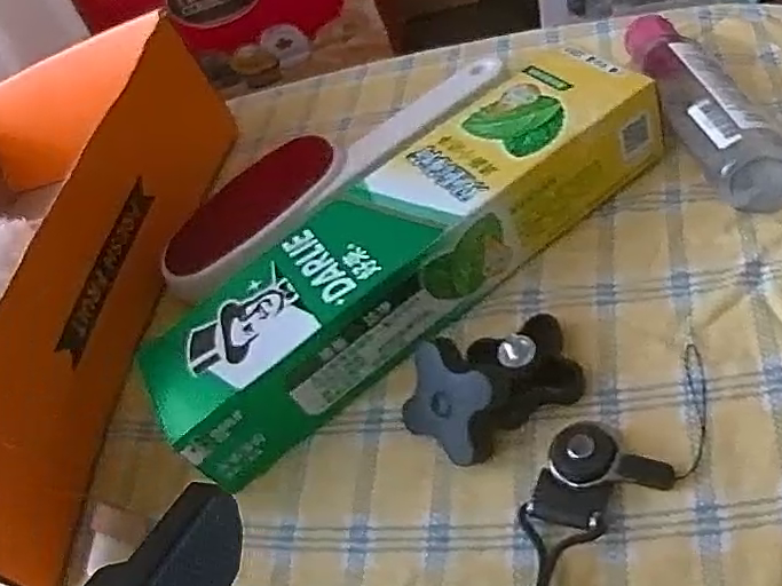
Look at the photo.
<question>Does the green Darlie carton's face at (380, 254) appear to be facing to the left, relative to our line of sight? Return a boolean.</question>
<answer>True</answer>
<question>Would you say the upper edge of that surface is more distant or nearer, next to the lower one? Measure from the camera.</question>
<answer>More distant</answer>
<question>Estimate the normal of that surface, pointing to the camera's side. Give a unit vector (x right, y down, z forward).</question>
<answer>[-0.37, -0.60, -0.71]</answer>
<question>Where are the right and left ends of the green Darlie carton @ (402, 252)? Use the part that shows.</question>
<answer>(640, 68) and (173, 446)</answer>
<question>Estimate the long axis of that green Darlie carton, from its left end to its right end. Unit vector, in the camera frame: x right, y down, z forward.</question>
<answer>[0.77, -0.63, 0.12]</answer>
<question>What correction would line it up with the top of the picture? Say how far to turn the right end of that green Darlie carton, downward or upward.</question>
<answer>Turn it down by 39°</answer>
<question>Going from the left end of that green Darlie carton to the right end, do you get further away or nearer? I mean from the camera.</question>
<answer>Further away</answer>
